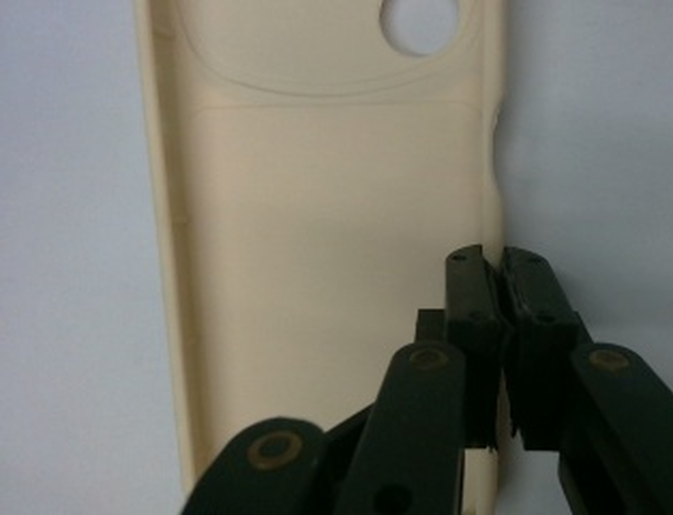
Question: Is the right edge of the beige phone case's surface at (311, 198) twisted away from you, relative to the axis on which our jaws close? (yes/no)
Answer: No

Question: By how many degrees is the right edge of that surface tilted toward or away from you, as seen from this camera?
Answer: 26° toward me

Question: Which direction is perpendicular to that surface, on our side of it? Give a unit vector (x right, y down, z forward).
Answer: (-0.39, 0.21, -0.89)

